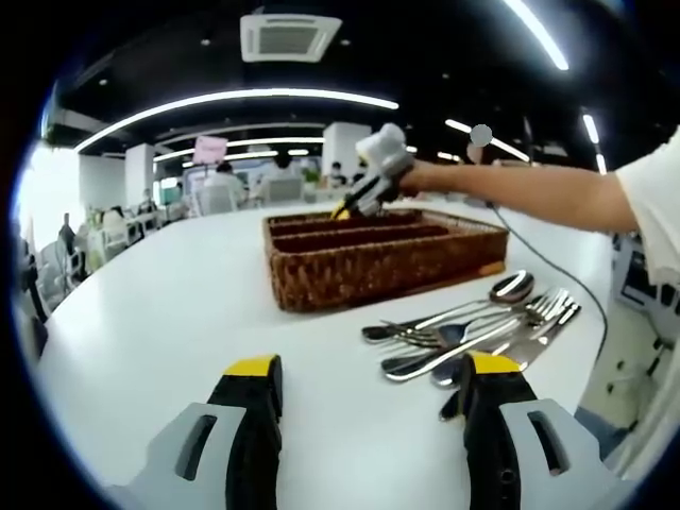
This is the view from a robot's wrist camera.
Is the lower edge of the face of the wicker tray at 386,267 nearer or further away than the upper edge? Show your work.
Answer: Normal (right, down, forward): x=0.35, y=0.24, z=-0.90
Result: further away
